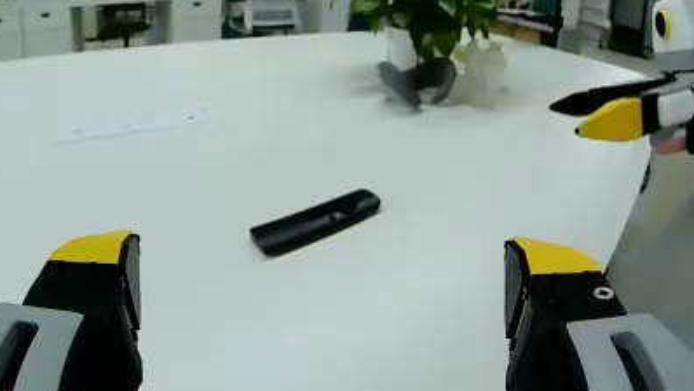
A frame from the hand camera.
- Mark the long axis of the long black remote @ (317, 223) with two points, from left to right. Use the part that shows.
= (254, 245) and (378, 197)
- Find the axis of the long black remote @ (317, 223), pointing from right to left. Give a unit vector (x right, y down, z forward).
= x=-0.79, y=0.31, z=-0.53
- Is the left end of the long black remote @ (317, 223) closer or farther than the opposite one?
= Closer
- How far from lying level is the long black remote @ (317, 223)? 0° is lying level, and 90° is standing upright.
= 0 degrees
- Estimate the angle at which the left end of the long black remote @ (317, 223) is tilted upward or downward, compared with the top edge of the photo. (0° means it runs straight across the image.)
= Downward by 21 degrees
